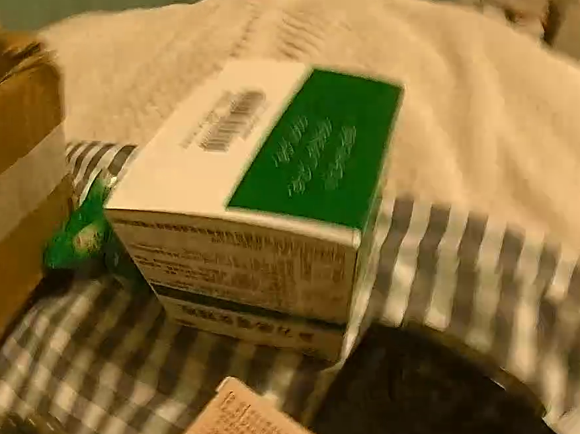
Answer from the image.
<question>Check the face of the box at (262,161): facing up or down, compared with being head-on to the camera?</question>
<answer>up</answer>
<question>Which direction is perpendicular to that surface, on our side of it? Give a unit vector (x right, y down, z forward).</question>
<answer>[-0.04, -0.66, -0.75]</answer>
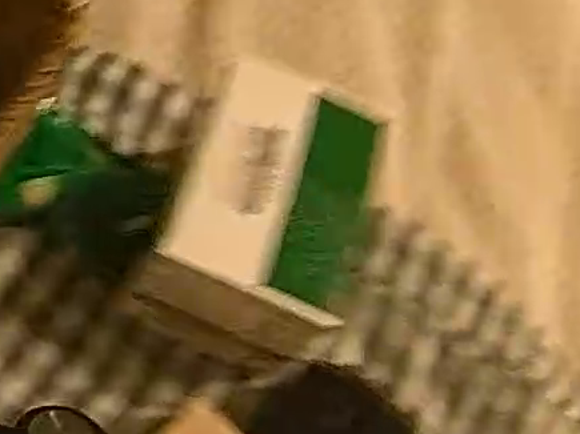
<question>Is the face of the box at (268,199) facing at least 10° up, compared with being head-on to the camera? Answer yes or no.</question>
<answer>yes</answer>
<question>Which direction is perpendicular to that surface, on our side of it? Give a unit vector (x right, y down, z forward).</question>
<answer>[0.35, -0.38, -0.86]</answer>
